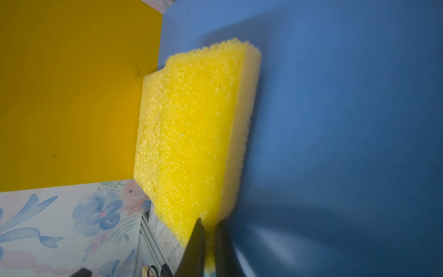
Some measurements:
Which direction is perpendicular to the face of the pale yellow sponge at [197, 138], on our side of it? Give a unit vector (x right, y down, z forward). (-0.69, -0.03, -0.72)
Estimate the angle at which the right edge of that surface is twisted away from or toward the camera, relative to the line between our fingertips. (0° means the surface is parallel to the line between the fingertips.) 49 degrees toward
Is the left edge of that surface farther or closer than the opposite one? farther
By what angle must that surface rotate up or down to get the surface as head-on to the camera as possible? turn it 3 degrees down
